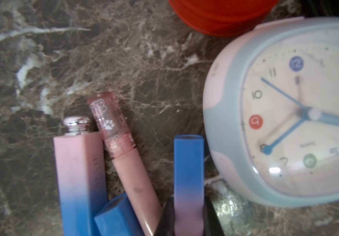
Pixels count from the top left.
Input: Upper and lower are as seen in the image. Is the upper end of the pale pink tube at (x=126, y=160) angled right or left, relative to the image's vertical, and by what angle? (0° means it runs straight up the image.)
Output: left by 22°
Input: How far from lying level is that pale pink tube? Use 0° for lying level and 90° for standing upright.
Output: 2°
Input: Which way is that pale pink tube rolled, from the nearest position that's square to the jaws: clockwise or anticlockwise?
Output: anticlockwise
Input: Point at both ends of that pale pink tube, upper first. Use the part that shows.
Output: (x=99, y=93) and (x=156, y=232)
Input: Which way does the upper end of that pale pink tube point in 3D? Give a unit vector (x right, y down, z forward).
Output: [-0.40, -0.92, 0.06]
